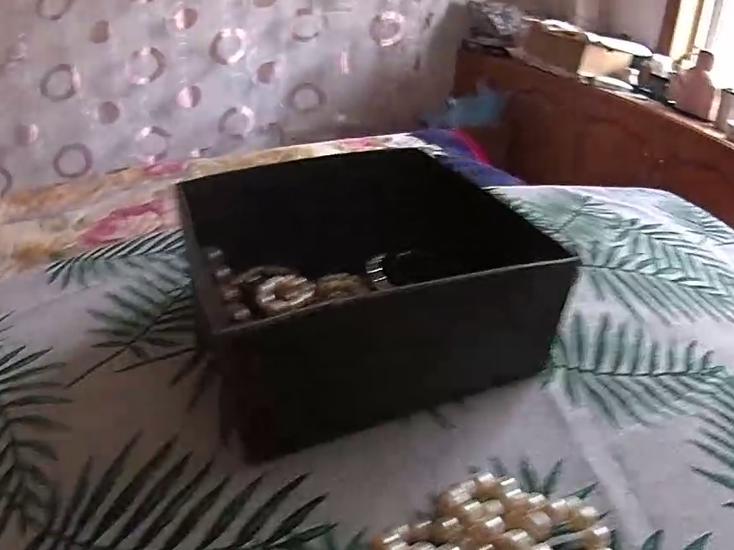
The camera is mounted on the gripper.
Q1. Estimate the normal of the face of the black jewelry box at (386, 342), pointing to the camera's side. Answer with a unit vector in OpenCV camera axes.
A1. [0.40, 0.49, -0.77]

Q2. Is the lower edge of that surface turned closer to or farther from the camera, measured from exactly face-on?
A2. Farther

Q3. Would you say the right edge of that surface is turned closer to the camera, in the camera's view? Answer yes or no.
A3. No

